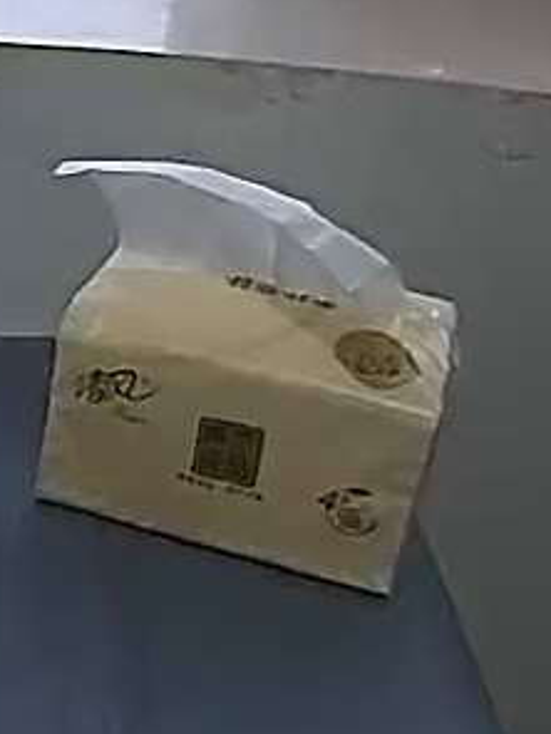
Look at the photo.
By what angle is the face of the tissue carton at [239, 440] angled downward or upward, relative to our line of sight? 27 degrees down.
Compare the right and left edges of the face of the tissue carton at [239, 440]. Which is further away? Left.
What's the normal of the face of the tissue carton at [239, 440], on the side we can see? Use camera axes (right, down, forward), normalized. (-0.17, 0.40, -0.90)
